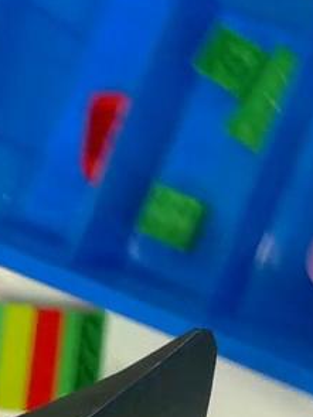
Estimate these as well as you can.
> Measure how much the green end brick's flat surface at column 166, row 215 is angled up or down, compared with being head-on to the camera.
8 degrees up
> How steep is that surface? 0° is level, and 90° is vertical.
1 degree
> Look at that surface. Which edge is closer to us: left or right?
right
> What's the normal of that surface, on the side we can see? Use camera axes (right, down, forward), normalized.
[-0.42, -0.13, -0.90]
